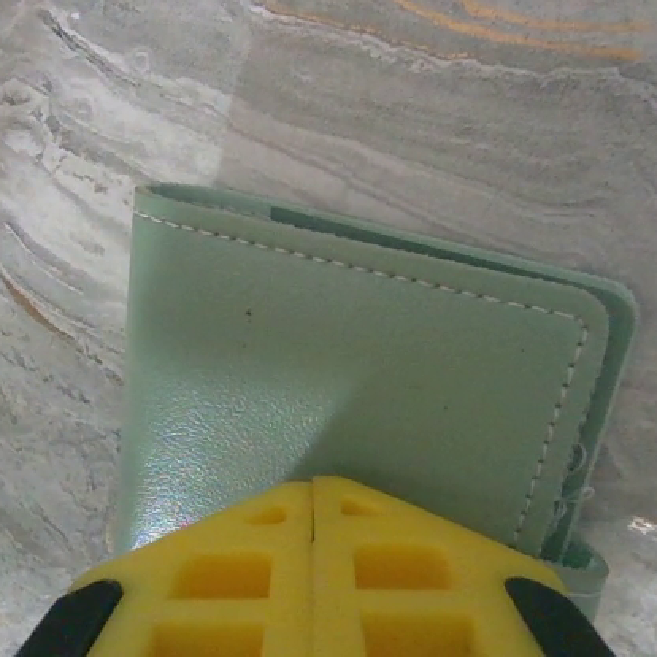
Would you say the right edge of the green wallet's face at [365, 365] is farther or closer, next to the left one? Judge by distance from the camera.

closer

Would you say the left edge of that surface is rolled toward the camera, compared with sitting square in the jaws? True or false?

false

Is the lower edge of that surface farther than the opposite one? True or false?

true

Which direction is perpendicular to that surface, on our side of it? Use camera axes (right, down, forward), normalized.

[-0.25, 0.31, -0.92]

